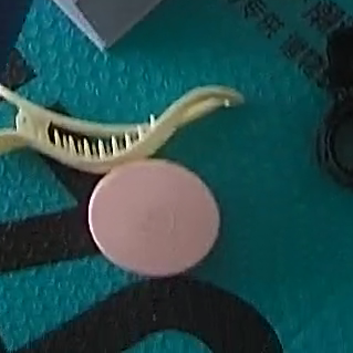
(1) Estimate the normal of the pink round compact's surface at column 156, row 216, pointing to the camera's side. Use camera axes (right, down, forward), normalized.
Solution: x=-0.12, y=-0.07, z=-0.99
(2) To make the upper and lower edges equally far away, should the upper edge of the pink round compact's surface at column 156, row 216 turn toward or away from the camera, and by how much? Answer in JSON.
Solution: {"turn": "toward", "degrees": 1}
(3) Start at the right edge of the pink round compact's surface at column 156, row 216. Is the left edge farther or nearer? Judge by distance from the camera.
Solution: farther
